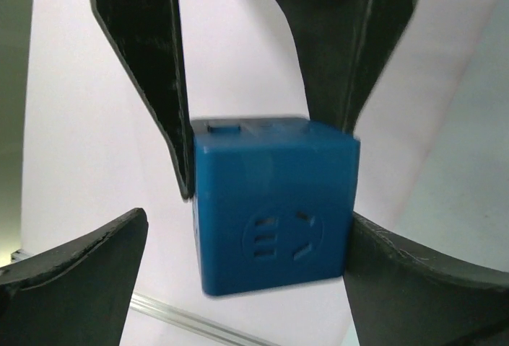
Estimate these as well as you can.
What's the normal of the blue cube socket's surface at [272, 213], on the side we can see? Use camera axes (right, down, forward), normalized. (0.19, 0.32, -0.93)
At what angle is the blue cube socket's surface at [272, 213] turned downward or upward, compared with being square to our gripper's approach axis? Up by 31 deg
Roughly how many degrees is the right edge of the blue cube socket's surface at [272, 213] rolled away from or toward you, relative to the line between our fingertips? Away by 9 deg
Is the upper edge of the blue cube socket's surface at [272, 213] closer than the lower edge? Yep
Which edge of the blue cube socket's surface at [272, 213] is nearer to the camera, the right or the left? Left
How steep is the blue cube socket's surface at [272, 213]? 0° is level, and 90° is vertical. 69 deg
